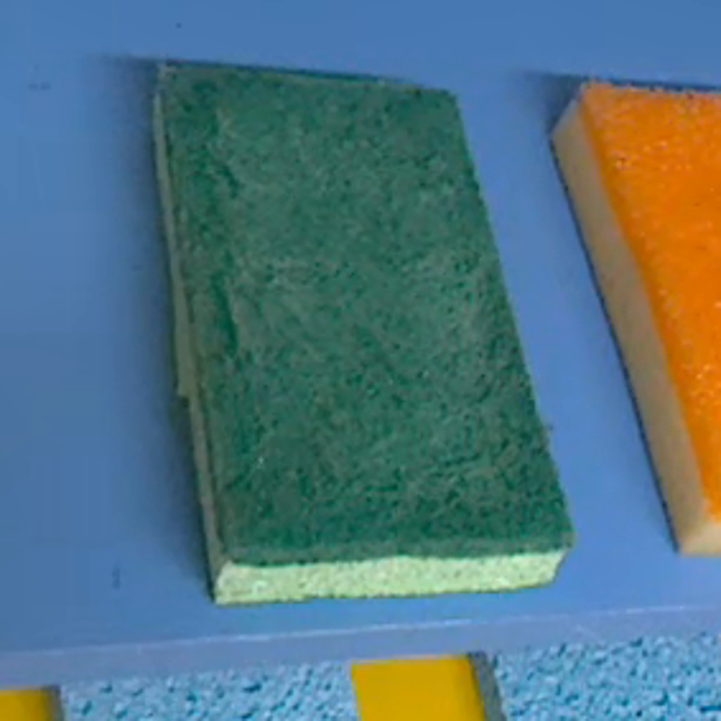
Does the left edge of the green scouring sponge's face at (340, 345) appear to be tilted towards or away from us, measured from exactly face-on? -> towards us
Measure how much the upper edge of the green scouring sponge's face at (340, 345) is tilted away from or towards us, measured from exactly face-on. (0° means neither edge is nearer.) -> away from us by 37°
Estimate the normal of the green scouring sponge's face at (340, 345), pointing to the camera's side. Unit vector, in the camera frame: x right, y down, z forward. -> [0.26, -0.57, -0.78]
